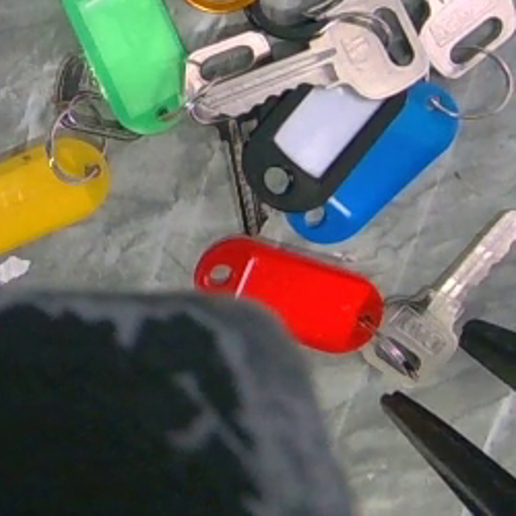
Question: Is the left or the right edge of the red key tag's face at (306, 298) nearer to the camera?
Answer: the left edge

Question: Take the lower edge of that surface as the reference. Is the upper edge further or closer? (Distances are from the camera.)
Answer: closer

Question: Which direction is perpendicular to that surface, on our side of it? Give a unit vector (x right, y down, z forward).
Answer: (0.41, 0.36, -0.84)

